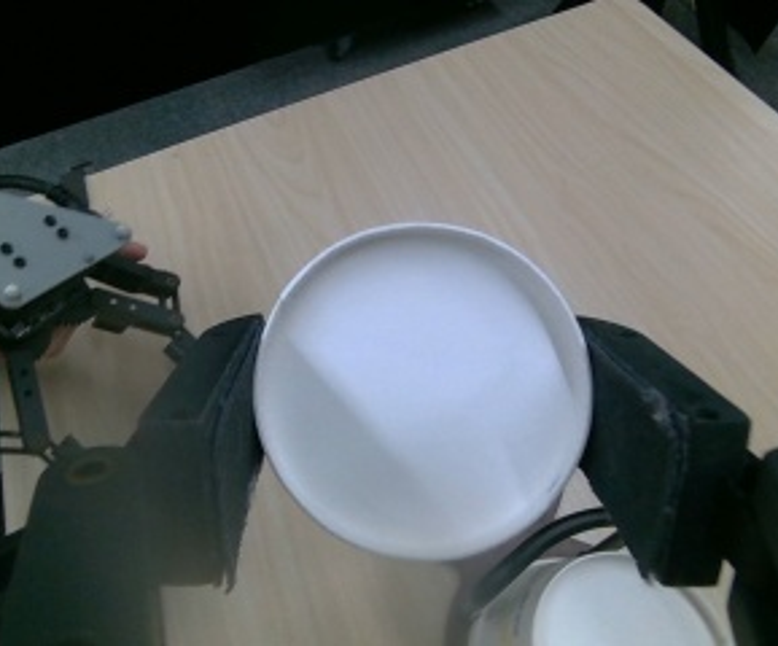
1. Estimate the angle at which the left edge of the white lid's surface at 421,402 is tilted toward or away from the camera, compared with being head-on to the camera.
5 deg toward
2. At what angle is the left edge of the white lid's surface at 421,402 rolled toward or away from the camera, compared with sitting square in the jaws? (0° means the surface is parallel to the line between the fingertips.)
1 deg away
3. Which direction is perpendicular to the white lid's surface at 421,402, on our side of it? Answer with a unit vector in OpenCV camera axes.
[0.04, -0.17, -0.98]
